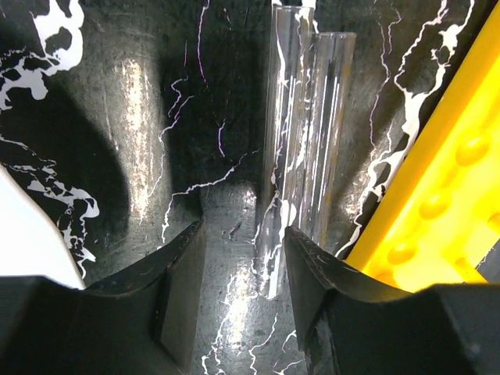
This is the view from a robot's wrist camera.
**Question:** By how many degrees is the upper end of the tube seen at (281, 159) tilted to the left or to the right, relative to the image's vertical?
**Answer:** 6° right

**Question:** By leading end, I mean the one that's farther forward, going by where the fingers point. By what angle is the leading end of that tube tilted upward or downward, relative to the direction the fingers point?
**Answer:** 70° up

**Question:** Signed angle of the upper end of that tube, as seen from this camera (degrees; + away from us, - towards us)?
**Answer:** -28

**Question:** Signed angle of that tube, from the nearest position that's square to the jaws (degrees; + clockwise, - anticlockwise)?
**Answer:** 2

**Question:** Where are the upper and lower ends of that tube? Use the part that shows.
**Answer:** (297, 6) and (266, 297)

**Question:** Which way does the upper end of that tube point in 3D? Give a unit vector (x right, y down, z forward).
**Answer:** (0.05, -0.88, -0.48)

